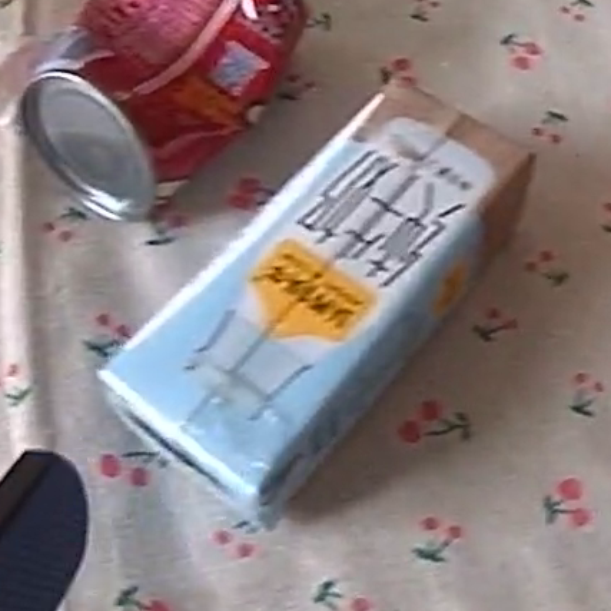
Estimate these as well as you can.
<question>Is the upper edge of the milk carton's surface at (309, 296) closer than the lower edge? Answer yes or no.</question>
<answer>No</answer>
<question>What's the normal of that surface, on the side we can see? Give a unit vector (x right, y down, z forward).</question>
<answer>[-0.01, -0.47, -0.88]</answer>
